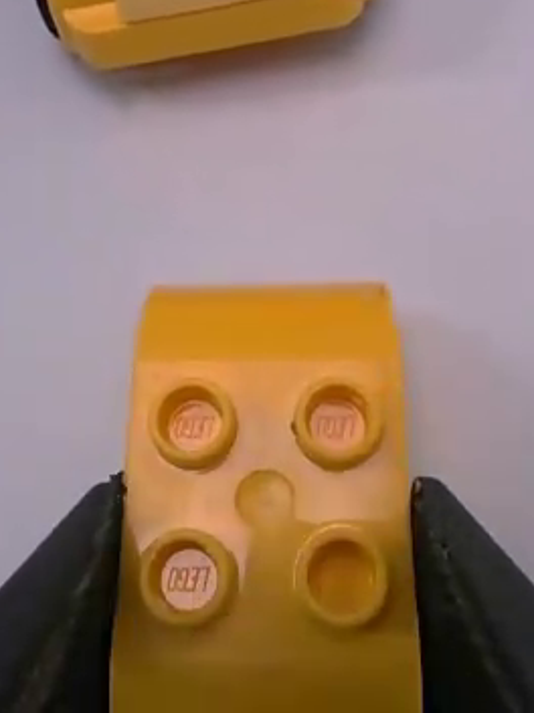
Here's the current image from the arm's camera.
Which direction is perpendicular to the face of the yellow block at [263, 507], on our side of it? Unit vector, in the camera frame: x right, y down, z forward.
[-0.04, -0.23, -0.97]
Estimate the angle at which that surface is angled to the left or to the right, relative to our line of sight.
To the left by 3 deg
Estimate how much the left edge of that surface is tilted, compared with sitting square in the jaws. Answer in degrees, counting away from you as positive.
2
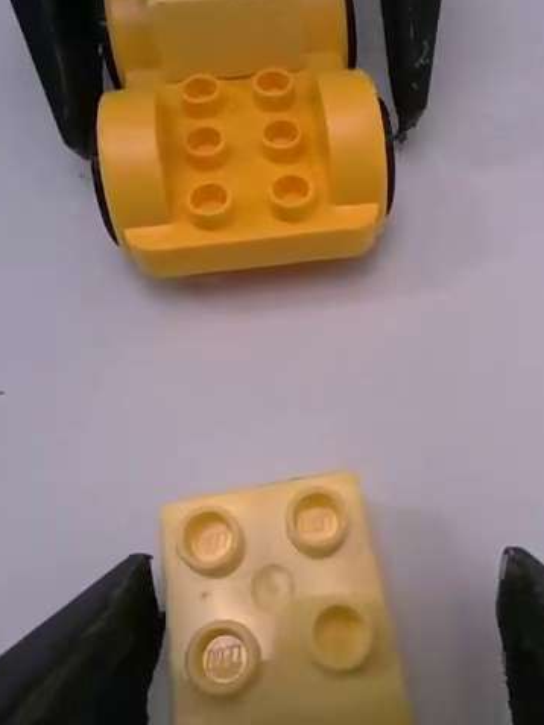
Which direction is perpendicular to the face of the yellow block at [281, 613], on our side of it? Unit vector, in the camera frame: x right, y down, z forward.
[-0.02, -0.49, -0.87]
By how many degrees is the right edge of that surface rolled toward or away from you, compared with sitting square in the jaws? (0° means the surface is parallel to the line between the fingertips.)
Away from me by 4 deg
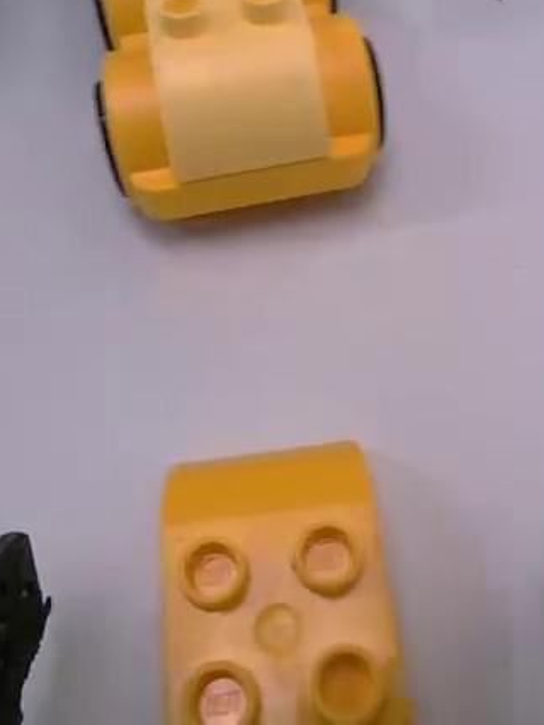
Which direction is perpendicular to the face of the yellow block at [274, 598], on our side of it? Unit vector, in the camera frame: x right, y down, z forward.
[-0.07, -0.50, -0.86]
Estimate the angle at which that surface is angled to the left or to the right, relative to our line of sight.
To the left by 4 deg
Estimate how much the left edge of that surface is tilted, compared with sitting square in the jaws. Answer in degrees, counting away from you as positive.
1
